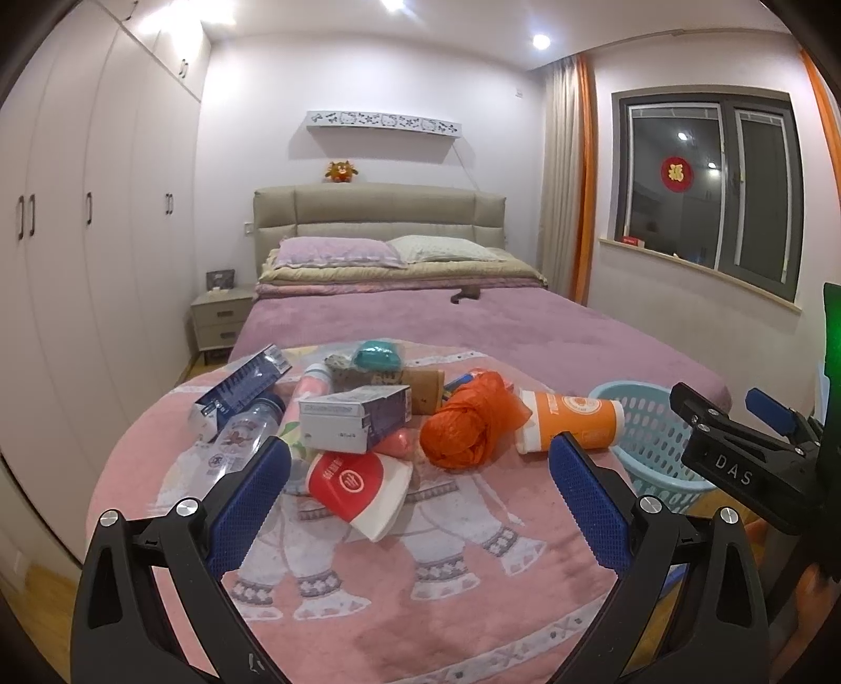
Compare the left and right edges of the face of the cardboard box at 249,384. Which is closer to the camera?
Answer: The left edge
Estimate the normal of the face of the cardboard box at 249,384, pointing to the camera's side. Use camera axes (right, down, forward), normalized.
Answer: (0.71, -0.43, -0.56)
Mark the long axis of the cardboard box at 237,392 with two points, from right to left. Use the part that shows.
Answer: 283,355 and 192,430
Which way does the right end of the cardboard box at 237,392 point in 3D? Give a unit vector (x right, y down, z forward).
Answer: (0.34, -0.45, 0.82)
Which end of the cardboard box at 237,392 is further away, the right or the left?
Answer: The right end
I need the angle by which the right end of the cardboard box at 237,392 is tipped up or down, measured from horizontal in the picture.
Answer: 40 degrees up
